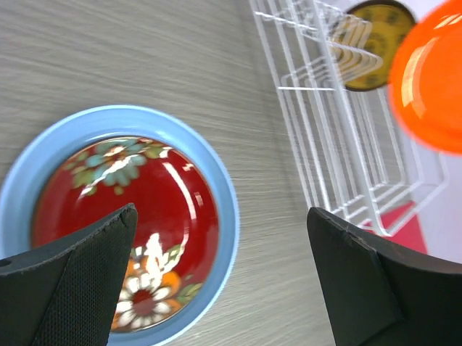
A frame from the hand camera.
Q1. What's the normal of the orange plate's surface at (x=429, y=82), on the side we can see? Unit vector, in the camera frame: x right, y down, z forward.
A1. [-0.45, 0.20, -0.87]

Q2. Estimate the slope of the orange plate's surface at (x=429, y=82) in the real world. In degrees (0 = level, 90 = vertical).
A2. 70 degrees

